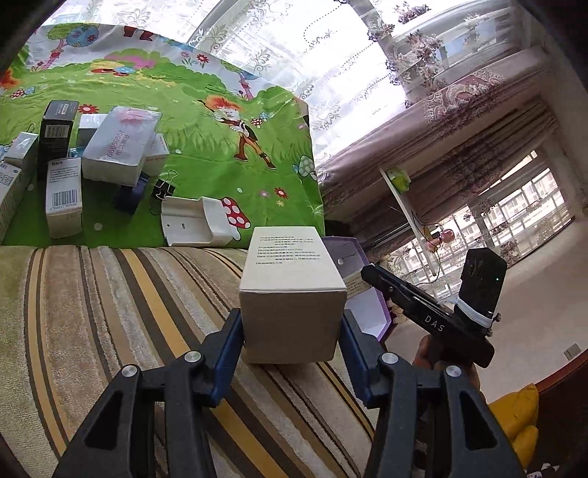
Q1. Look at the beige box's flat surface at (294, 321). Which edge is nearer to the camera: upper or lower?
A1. upper

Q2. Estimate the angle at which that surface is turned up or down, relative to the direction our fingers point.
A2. 9° down

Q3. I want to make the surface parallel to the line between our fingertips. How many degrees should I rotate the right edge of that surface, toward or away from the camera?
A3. turn it 2° toward the camera

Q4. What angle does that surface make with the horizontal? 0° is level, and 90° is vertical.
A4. 67°

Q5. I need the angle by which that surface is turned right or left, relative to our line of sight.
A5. 5° right

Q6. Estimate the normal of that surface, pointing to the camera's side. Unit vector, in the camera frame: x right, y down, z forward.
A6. x=0.07, y=0.35, z=-0.93

